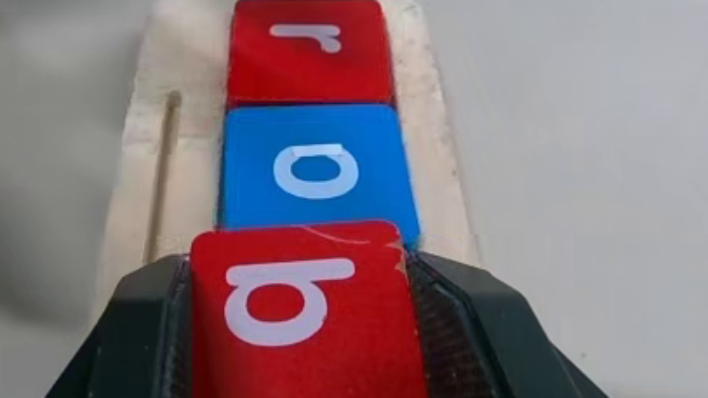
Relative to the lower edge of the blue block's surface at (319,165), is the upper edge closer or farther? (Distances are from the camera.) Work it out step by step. Normal (right, down, forward): x=0.12, y=-0.62, z=-0.78
Result: Farther.
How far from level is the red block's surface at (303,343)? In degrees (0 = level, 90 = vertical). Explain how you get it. Normal (right, down, forward): x=0.10, y=-0.62, z=-0.78
Up: x=0.12, y=-0.60, z=-0.79
Result: 2°.
